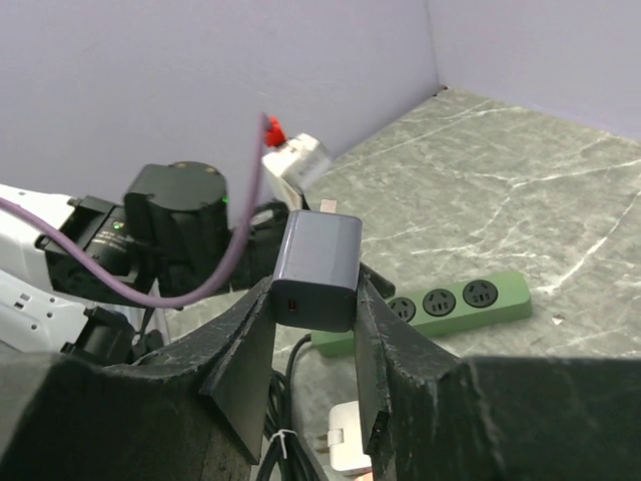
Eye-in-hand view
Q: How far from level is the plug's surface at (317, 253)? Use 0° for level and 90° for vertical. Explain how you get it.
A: Normal (right, down, forward): x=0.05, y=-0.60, z=-0.80
Up: x=-0.38, y=-0.67, z=-0.64
Result: 27 deg
